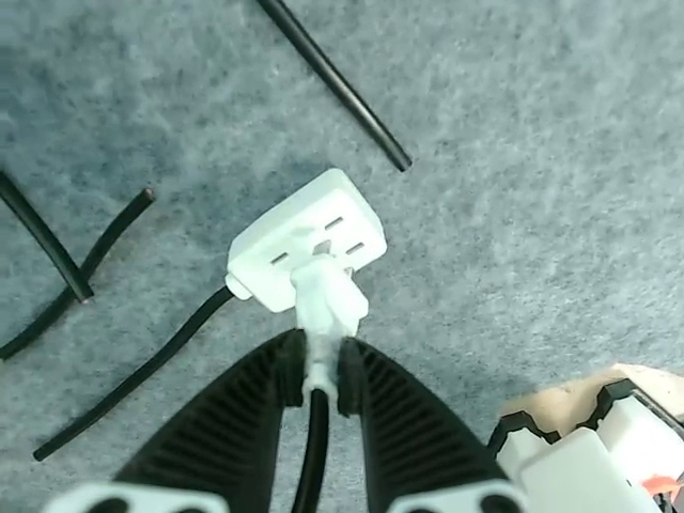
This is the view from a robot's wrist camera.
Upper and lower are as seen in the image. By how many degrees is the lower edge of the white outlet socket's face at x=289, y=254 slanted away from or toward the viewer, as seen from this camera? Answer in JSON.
{"direction": "away", "degrees": 32}
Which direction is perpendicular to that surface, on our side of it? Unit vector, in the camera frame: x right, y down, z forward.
x=0.00, y=0.53, z=-0.85
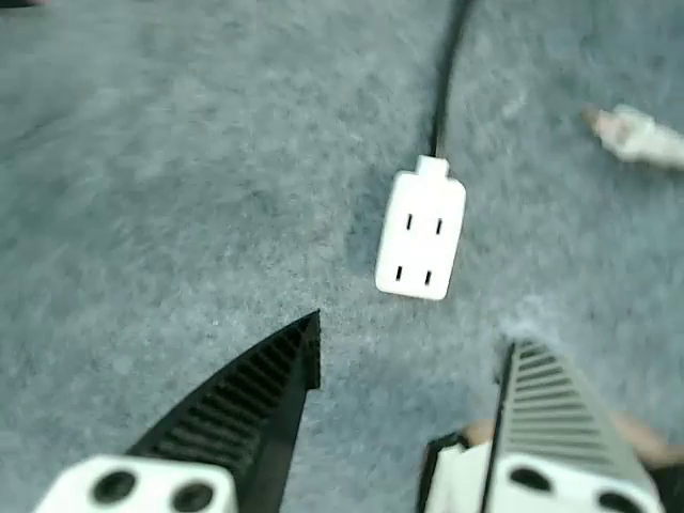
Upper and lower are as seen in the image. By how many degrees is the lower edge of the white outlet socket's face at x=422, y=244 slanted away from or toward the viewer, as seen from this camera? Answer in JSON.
{"direction": "away", "degrees": 11}
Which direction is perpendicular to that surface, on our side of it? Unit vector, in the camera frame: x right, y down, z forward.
x=-0.13, y=0.21, z=-0.97
